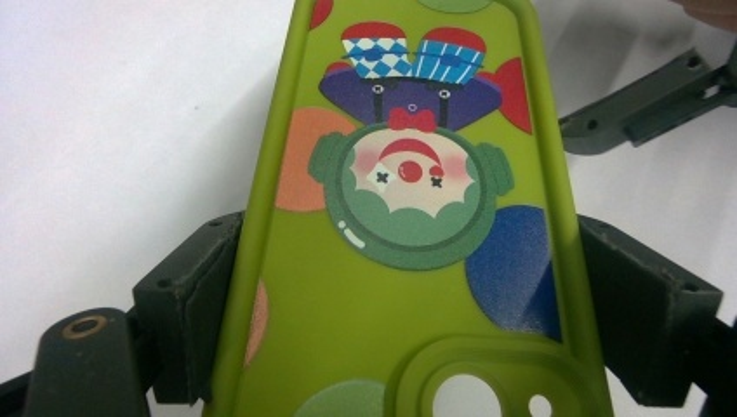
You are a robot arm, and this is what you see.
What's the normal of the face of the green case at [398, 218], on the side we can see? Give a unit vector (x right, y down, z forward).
[0.02, -0.42, -0.91]
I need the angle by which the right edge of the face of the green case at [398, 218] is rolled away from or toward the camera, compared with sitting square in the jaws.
1° away
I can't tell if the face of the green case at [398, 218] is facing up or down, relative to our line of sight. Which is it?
up
